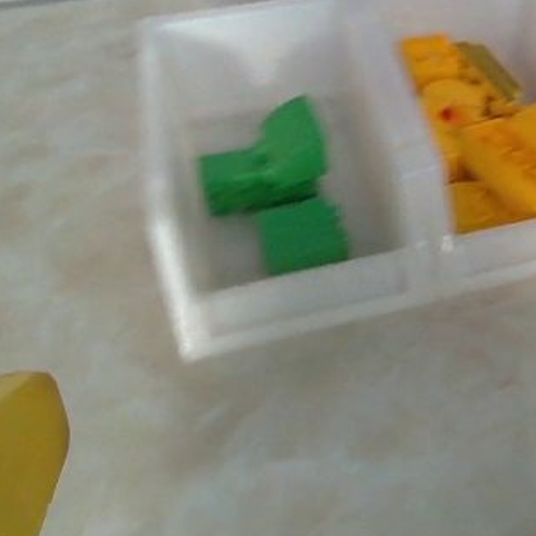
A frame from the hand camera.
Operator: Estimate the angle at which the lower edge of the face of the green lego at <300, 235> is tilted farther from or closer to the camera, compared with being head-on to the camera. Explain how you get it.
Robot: Normal (right, down, forward): [-0.12, -0.46, -0.88]
Result: closer to the camera by 30°
